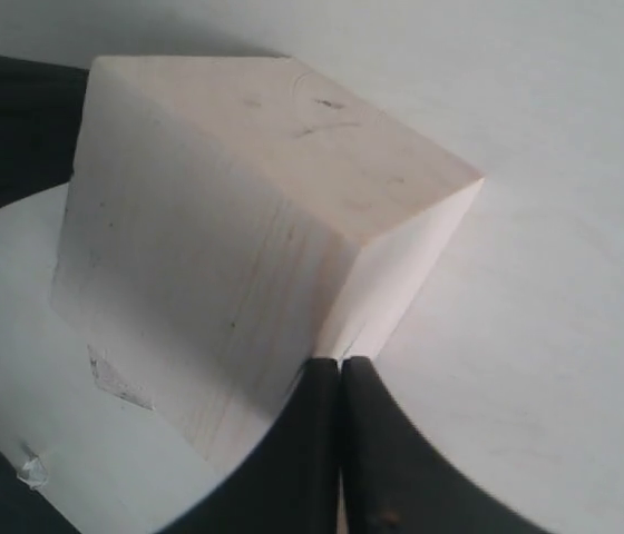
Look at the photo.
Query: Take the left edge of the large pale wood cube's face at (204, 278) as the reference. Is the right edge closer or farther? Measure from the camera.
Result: Closer.
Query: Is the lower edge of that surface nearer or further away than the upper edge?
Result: Further away.
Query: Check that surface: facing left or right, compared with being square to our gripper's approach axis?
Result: Left.
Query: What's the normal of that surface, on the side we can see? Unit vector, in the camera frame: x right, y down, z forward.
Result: x=-0.53, y=0.28, z=-0.80
